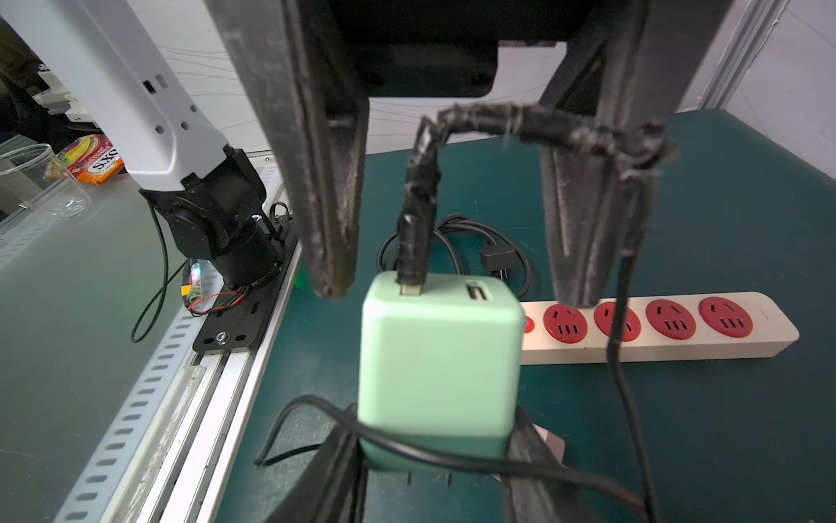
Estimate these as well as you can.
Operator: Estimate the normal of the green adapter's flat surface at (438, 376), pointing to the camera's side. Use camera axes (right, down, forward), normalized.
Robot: [0.01, 0.16, -0.99]
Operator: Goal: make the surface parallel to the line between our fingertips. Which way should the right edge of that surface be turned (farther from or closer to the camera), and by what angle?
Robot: Turn it closer to the camera by 2°.
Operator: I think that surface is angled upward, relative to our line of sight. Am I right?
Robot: Nope.
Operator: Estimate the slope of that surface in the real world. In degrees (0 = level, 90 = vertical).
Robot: 53°.
